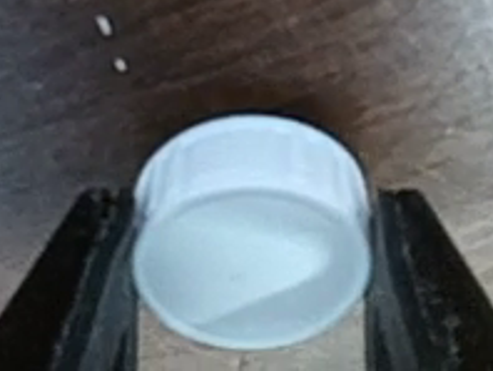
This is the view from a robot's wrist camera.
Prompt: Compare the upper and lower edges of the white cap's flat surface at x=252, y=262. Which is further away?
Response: the lower edge

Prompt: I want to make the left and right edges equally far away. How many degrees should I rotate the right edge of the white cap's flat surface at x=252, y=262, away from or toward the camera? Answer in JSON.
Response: {"turn": "none", "degrees": 0}

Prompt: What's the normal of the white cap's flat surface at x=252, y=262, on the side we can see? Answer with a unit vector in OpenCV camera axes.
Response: (0.00, 0.44, -0.90)

